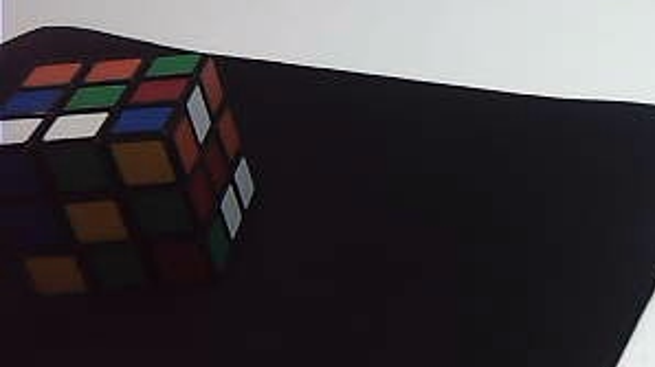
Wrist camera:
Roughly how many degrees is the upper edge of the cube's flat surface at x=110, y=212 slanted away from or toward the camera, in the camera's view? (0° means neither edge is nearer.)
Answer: toward the camera by 36 degrees
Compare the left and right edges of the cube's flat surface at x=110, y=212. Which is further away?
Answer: the left edge
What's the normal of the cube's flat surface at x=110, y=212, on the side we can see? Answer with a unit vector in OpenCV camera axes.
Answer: x=-0.12, y=0.54, z=-0.83
